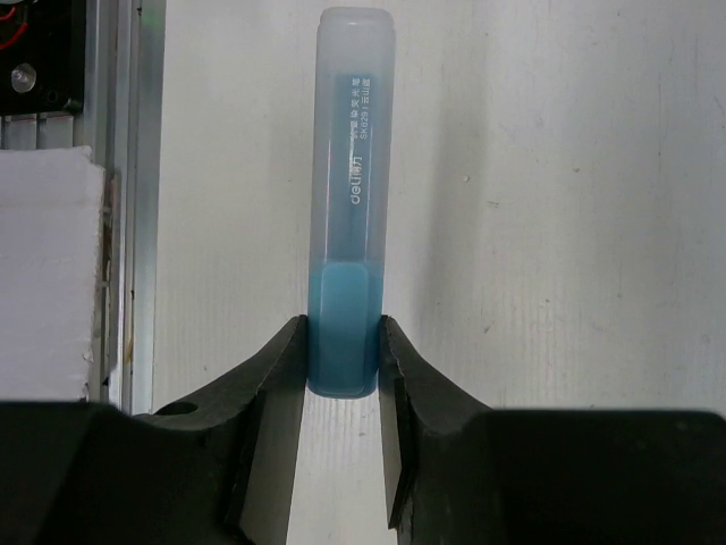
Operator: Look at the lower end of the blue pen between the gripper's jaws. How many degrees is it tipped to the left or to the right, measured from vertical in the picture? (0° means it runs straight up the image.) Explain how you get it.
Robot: Ends: lower (341, 397); upper (357, 8)
Result: 2 degrees to the left
